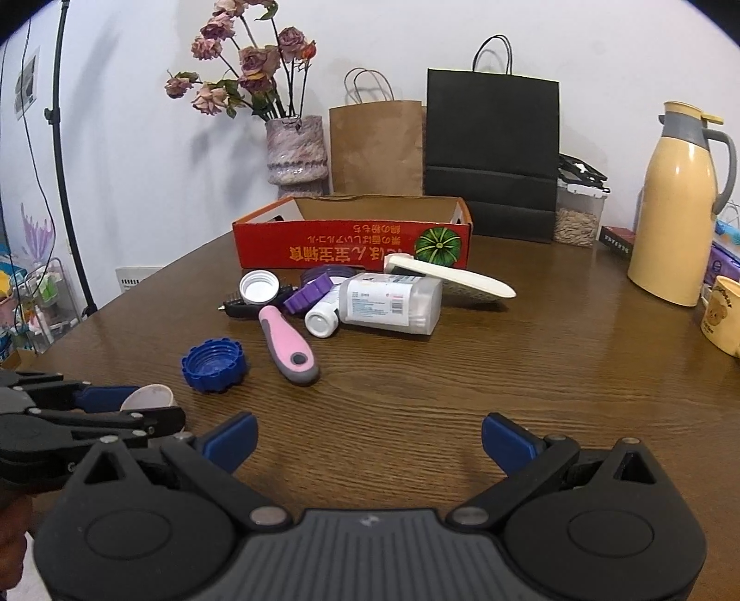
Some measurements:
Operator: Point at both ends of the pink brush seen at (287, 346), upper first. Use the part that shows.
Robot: (265, 306) and (310, 385)
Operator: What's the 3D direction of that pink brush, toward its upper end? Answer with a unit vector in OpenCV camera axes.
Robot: (-0.49, -0.44, 0.75)
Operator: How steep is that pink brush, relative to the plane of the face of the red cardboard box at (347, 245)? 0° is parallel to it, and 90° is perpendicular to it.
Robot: 50°
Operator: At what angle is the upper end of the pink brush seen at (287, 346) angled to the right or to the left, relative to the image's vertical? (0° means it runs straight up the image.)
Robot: 30° left
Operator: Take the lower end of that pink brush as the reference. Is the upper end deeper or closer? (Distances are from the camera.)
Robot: deeper
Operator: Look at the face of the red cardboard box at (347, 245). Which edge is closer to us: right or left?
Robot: right
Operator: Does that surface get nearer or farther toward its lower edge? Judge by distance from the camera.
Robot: farther
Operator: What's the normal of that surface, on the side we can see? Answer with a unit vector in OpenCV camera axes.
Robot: (-0.18, 0.49, -0.86)
